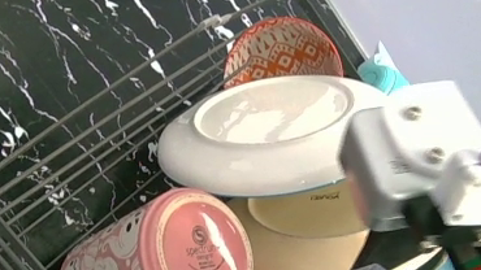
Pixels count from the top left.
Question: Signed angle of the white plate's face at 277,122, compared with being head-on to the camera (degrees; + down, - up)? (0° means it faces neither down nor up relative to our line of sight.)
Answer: -64

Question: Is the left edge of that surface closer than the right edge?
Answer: No.

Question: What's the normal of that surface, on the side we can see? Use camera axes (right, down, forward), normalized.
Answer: [-0.18, -0.87, -0.45]

